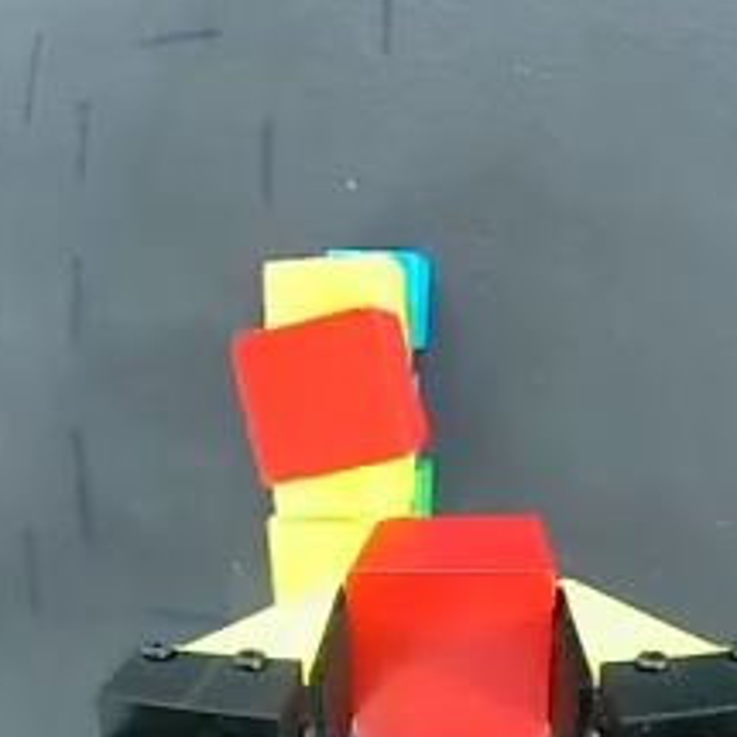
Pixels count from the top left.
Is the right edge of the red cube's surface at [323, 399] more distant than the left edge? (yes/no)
No
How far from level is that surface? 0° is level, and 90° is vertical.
1°
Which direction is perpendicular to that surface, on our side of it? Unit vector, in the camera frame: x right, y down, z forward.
x=-0.18, y=0.00, z=-0.98
